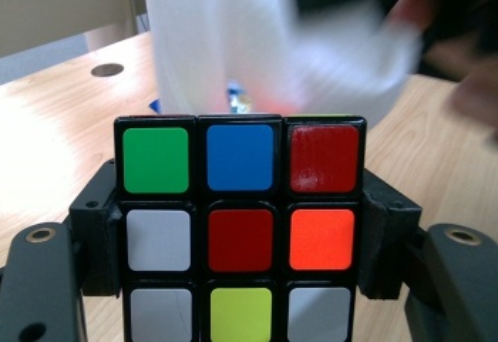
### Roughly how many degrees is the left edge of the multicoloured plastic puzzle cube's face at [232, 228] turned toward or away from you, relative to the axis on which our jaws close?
2° away.

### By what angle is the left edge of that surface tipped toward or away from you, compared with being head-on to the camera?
5° toward.

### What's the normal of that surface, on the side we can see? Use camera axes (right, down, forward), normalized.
[0.13, 0.07, -0.99]

